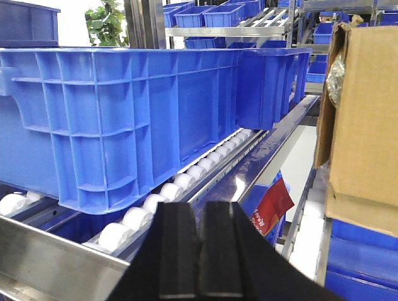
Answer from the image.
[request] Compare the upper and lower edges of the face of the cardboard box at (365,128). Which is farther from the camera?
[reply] lower
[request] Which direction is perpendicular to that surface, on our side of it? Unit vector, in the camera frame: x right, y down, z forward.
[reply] (-0.51, 0.23, -0.83)
